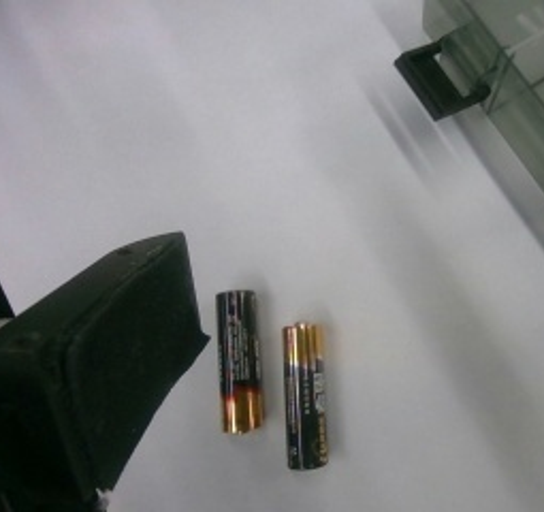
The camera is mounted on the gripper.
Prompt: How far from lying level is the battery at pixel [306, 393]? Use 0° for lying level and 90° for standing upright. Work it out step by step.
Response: Ends: upper [303, 322]; lower [308, 468]
Axis, lower to upper (right, down, forward): [-0.02, -0.98, 0.18]
Up: [-0.26, -0.18, -0.95]
Result: 1 degree

